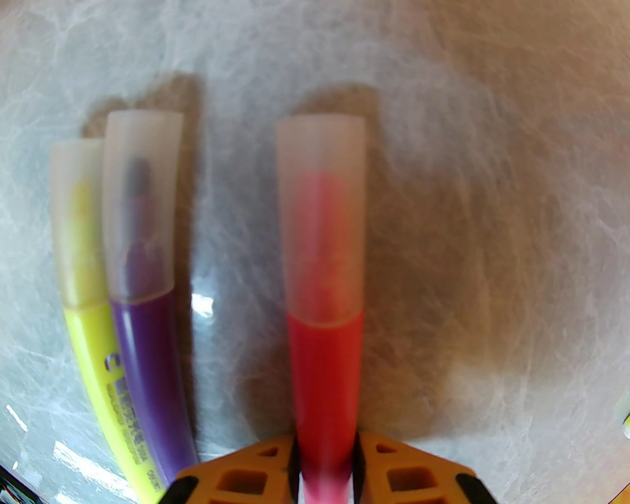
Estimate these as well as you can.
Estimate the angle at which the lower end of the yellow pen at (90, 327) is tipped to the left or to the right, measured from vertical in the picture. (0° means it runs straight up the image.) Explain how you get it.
Ends: lower (157, 503); upper (77, 140)
Result: 12° right.
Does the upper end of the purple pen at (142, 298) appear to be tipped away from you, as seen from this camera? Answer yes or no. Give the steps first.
Ends: upper (142, 110); lower (184, 482)
Axis, lower to upper (right, down, forward): x=0.07, y=-0.97, z=-0.23
Result: No.
